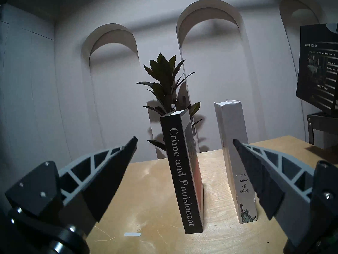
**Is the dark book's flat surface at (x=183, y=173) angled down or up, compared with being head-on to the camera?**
Down

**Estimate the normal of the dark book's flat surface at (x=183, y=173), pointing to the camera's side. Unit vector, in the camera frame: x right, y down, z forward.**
[-0.15, 0.18, -0.97]

